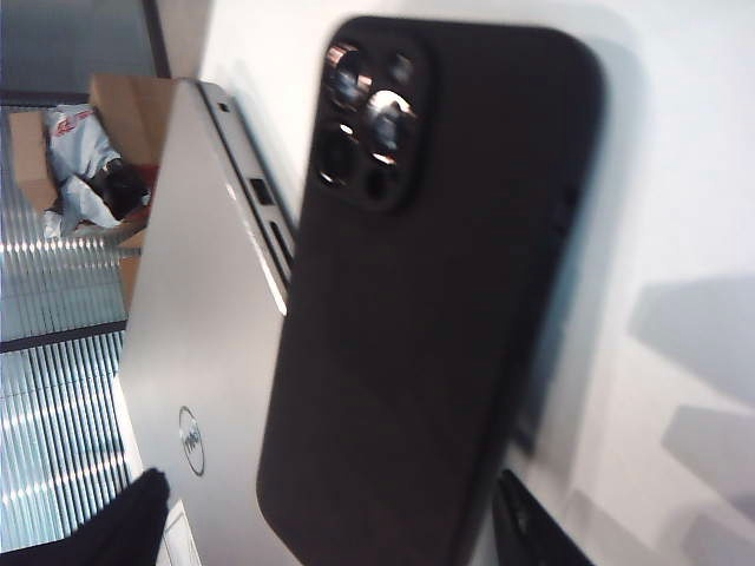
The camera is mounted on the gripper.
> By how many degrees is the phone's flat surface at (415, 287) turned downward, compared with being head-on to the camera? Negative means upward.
8
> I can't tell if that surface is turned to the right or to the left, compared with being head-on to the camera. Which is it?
To the left.
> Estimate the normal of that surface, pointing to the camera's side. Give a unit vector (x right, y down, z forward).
x=-0.69, y=0.11, z=-0.71
